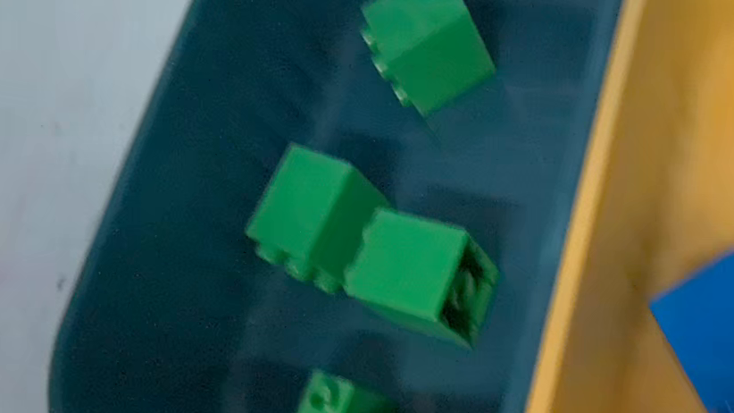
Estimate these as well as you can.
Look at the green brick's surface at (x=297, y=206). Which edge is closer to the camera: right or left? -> Right
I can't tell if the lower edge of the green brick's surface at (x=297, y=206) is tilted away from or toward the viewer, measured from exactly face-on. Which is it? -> Toward
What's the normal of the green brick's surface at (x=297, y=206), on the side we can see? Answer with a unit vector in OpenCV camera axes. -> (-0.50, -0.42, -0.75)
